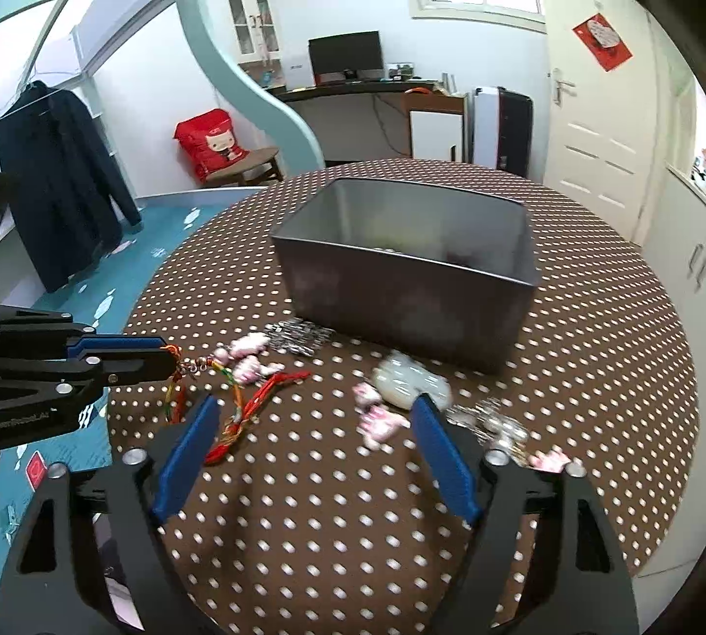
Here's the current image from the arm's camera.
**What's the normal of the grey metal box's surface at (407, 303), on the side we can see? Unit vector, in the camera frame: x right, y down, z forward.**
(-0.39, 0.69, -0.61)

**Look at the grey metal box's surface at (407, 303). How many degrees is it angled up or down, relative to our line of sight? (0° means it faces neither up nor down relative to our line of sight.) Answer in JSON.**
{"direction": "down", "degrees": 43}

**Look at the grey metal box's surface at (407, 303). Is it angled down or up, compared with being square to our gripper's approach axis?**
down

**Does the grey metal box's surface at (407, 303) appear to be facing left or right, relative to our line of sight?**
left

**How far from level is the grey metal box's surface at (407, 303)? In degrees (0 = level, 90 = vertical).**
89°

